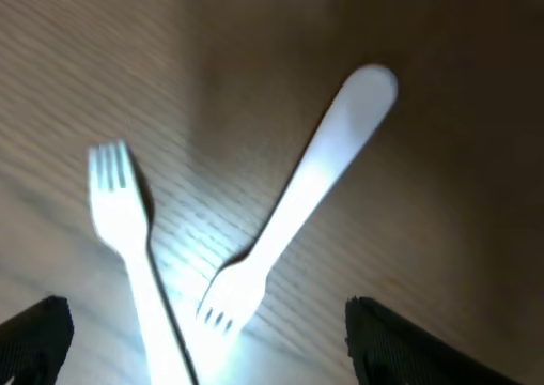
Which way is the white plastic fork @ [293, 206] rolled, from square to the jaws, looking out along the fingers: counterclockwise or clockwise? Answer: CW
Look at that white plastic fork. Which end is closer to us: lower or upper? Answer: Upper
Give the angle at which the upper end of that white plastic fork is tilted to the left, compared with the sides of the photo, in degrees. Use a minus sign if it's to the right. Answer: -33
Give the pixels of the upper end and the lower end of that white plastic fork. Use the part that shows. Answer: [384, 68] and [209, 333]
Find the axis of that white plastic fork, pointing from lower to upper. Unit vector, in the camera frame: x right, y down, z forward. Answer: [0.53, -0.84, -0.14]
